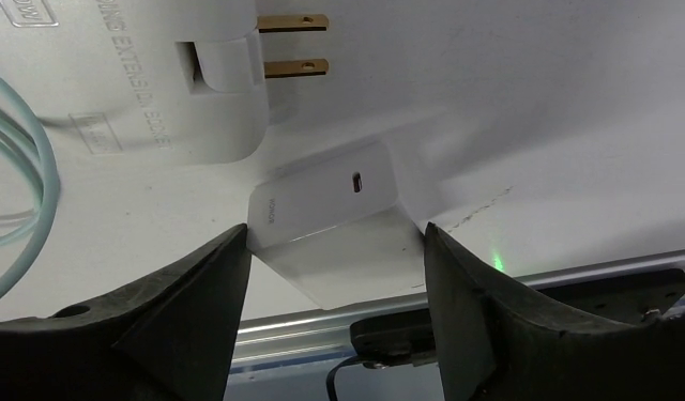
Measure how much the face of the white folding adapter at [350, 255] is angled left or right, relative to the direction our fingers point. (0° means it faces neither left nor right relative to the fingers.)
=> 7 degrees right
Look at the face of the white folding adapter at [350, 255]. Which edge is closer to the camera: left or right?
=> The left edge
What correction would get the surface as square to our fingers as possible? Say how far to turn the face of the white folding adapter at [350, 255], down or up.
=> 0 degrees
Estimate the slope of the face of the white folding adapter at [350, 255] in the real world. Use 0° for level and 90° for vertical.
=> 1 degree
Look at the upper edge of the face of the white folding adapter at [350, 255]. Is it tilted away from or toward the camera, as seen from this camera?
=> Toward the camera
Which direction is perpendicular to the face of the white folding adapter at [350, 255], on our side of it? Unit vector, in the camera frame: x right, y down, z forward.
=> x=0.09, y=0.79, z=-0.60
